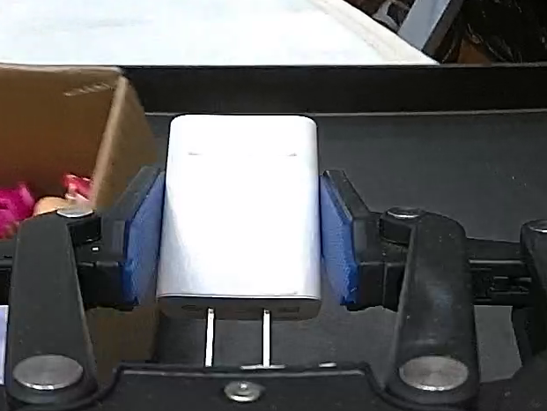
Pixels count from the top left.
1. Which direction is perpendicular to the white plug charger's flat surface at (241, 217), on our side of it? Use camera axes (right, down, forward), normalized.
x=0.00, y=-0.41, z=-0.91
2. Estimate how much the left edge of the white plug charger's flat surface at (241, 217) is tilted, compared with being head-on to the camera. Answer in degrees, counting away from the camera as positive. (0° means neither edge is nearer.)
3
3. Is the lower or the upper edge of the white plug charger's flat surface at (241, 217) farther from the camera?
the upper edge
